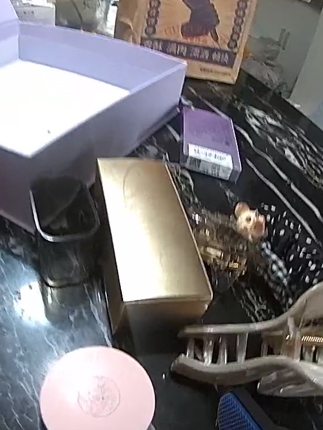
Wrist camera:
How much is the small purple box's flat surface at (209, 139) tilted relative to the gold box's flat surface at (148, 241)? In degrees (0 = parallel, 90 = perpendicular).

1 deg

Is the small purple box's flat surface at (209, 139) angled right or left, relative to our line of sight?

Right

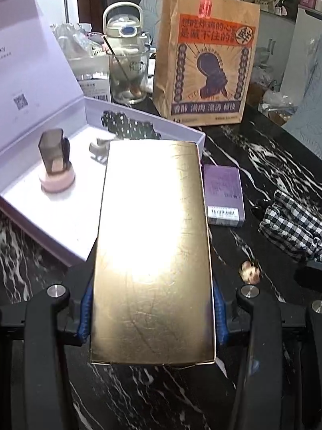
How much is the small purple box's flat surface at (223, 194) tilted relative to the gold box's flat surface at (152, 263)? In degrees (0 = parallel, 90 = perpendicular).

12 deg

